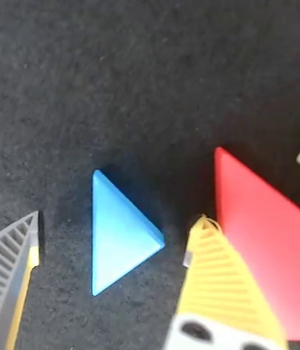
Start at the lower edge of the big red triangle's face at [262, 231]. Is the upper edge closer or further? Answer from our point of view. closer
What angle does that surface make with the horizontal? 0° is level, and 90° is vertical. 9°
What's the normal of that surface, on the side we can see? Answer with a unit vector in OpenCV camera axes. [0.04, 0.18, -0.98]
